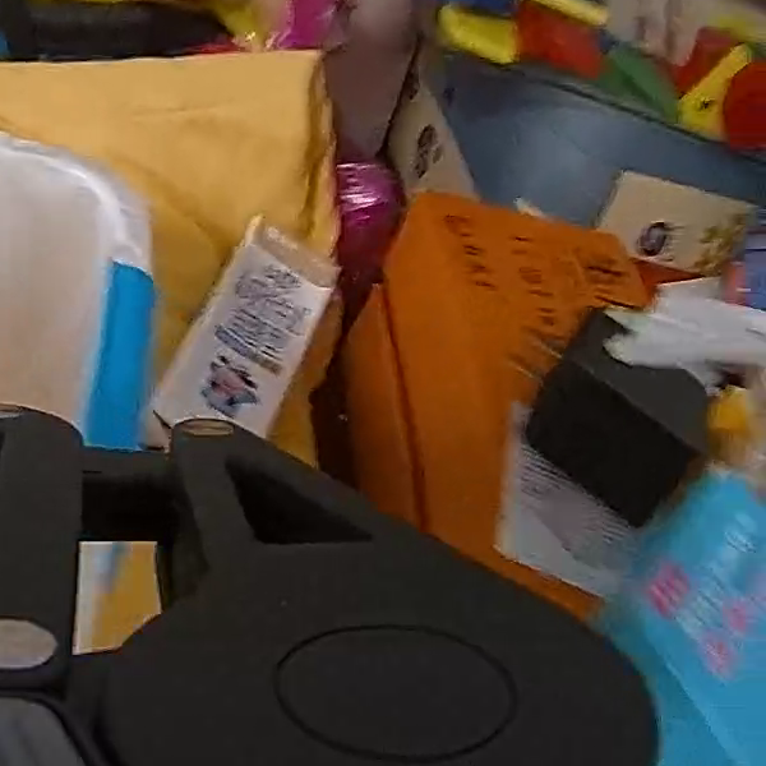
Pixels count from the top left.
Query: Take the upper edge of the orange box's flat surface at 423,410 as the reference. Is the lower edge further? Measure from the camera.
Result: No.
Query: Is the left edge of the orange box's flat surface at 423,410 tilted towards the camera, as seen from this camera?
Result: No.
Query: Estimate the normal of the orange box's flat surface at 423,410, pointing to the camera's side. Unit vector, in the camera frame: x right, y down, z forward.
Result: [-0.89, -0.20, -0.42]
